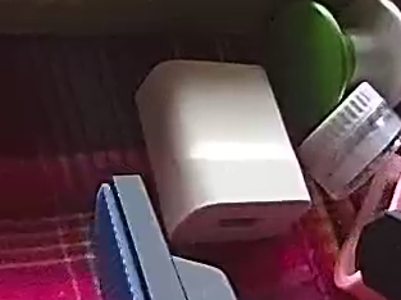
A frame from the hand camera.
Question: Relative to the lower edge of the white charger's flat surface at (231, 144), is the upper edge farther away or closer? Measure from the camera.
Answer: Farther away.

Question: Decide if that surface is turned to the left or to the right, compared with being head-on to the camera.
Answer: To the right.

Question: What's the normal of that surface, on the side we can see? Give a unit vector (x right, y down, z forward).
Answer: (0.42, -0.53, -0.74)

